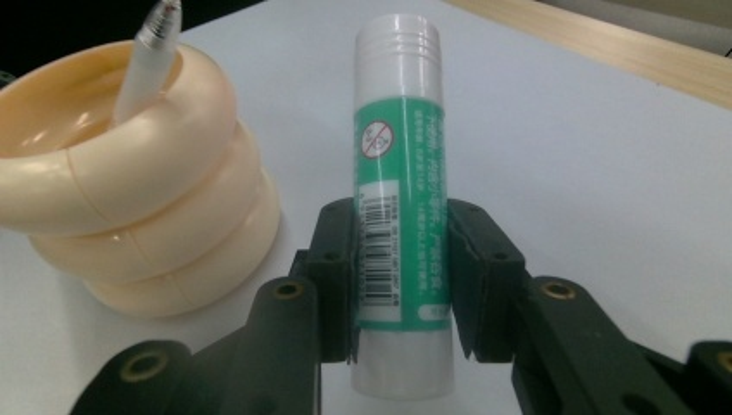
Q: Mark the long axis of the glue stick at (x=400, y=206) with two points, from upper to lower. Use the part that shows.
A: (x=394, y=14) and (x=405, y=398)
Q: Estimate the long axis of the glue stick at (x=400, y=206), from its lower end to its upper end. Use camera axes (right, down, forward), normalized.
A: x=-0.02, y=-0.99, z=0.17
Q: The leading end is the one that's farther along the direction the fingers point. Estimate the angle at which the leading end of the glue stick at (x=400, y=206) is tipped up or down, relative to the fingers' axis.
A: 62° up
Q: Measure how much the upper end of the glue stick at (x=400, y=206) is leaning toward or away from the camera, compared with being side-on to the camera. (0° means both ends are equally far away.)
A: 12° away from the camera
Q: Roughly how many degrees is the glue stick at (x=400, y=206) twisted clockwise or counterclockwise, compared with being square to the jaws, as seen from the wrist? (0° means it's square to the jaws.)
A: 1° counterclockwise
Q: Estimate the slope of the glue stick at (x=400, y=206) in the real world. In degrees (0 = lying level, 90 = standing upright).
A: 31°
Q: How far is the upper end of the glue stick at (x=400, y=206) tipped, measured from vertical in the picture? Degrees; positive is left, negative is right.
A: 2
